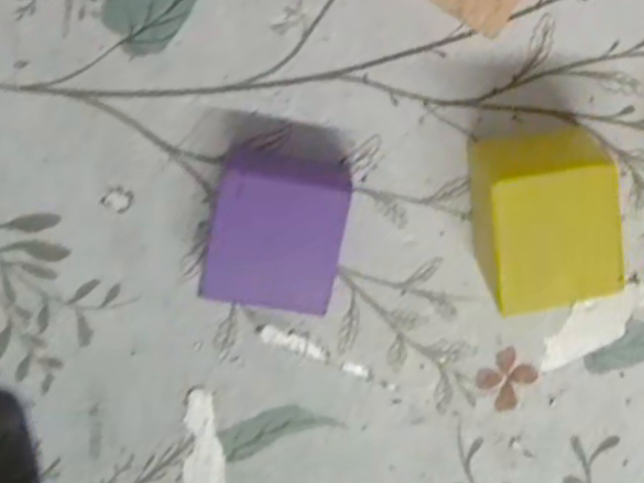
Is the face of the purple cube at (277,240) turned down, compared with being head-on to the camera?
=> Yep.
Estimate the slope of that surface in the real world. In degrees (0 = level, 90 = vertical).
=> 1°.
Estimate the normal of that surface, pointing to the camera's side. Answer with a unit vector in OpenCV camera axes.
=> [0.03, 0.36, -0.93]
